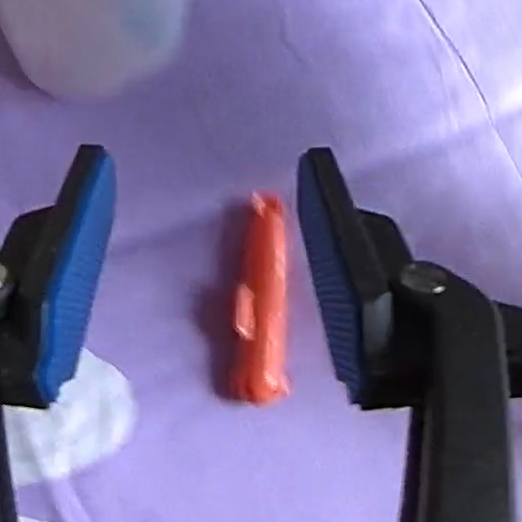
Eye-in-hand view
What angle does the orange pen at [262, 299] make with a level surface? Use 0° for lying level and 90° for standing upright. 2°
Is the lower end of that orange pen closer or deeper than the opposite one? closer
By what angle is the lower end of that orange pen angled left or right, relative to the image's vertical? 3° left
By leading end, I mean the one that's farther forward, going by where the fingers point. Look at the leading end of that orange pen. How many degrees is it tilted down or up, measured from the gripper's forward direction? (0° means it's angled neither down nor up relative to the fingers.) 37° up
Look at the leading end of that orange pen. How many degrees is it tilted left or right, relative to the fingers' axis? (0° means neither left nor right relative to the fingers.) 5° right
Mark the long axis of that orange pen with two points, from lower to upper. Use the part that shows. [257, 403] and [267, 194]
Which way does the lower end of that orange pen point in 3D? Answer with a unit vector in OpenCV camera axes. (-0.04, 0.97, -0.25)
